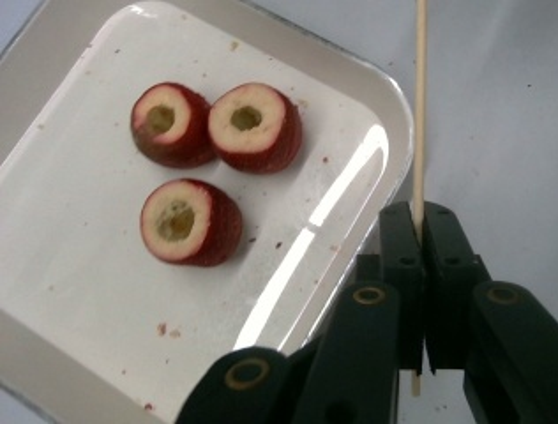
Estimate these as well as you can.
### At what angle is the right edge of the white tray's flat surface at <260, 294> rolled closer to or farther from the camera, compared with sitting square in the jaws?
Closer to the camera by 3 degrees.

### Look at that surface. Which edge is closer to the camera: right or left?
The right edge.

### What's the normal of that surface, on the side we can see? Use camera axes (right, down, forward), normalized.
x=-0.29, y=-0.15, z=-0.94

